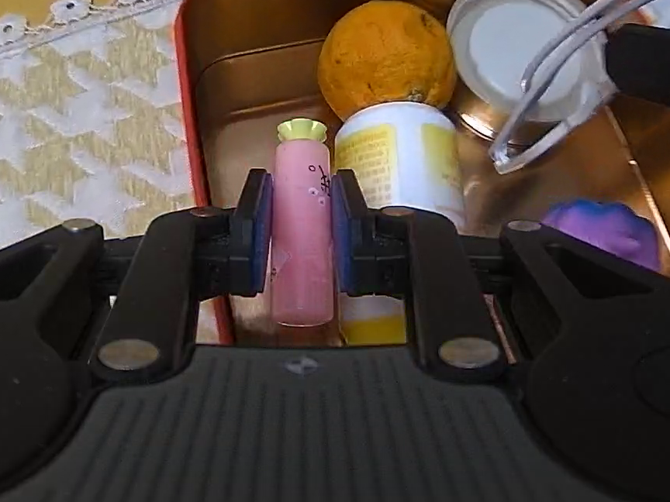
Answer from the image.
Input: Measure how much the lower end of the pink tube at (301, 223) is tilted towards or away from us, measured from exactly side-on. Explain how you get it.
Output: Ends: lower (305, 326); upper (296, 119)
Axis, upper to lower (right, down, forward): [0.07, 0.93, -0.35]
Result: towards us by 24°
